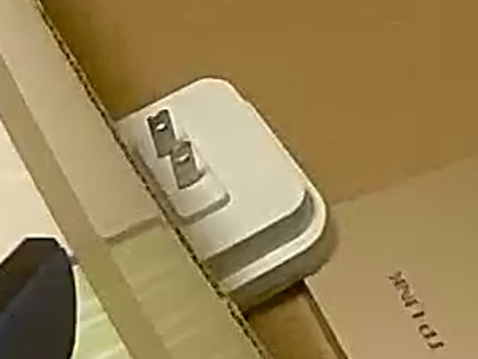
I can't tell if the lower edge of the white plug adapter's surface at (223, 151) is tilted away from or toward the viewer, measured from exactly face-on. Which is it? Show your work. Normal (right, down, forward): [-0.09, -0.59, -0.81]
Result: Toward
